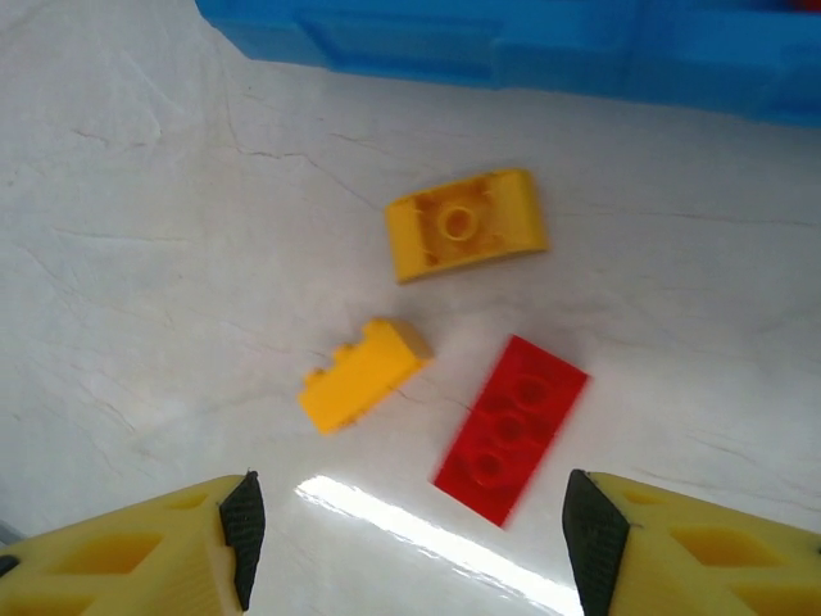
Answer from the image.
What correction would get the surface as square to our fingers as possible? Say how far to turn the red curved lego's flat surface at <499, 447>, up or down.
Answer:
Turn it down by 31 degrees.
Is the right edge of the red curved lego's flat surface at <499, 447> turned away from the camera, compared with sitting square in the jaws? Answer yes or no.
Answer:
No.
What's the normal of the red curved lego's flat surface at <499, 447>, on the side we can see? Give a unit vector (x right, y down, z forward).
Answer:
x=-0.25, y=-0.07, z=-0.97
